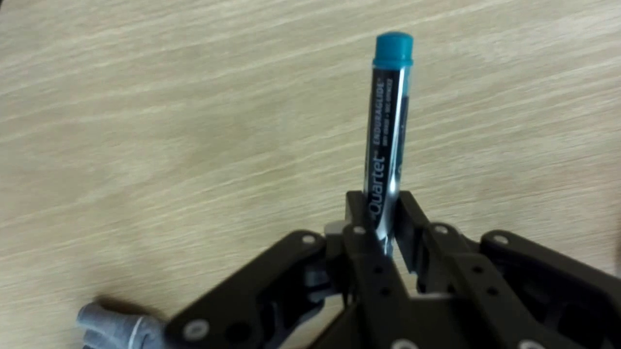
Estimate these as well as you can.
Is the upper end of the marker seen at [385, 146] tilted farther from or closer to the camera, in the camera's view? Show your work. Ends: upper [393, 32]; lower [377, 254]
Axis, lower to upper (right, down, forward): x=0.00, y=-0.95, z=-0.32
Result: closer
